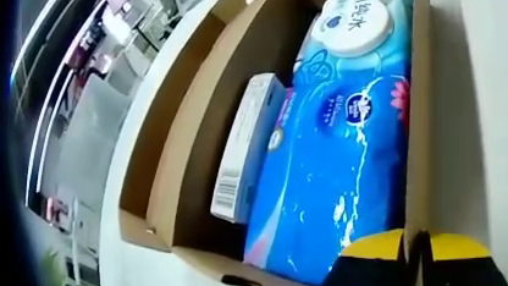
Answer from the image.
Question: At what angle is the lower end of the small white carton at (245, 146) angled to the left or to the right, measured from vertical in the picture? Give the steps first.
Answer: Ends: lower (227, 221); upper (272, 73)
Result: 17 degrees left.

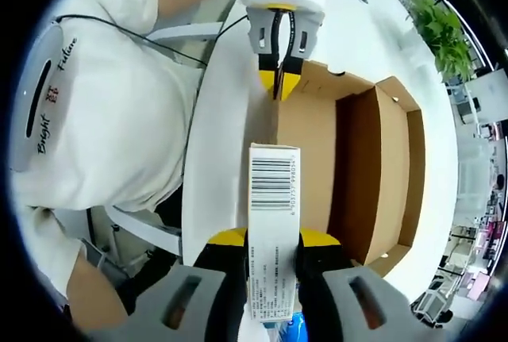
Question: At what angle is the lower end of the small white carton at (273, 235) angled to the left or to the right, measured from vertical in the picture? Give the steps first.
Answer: Ends: lower (271, 324); upper (274, 144)
Result: 1 degree left.

